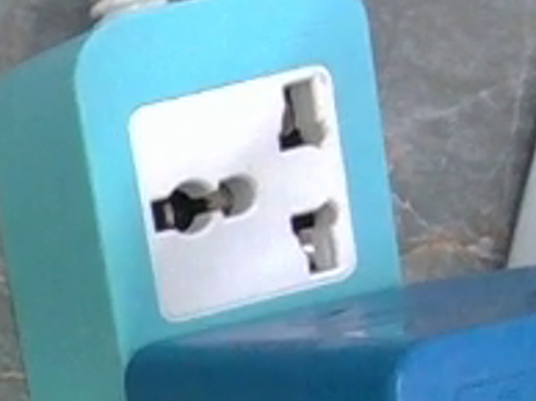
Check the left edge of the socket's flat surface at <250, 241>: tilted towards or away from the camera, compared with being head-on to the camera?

Towards.

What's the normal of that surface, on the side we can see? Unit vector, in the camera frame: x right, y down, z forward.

[0.60, -0.11, -0.80]

